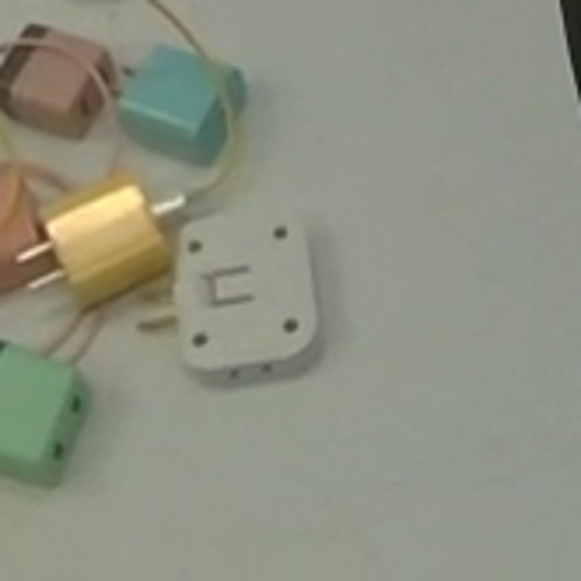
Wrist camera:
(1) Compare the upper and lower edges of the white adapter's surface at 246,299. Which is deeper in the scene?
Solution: The upper edge
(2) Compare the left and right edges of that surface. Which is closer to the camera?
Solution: The right edge
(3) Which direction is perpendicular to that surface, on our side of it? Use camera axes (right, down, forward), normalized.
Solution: [-0.15, -0.44, -0.88]
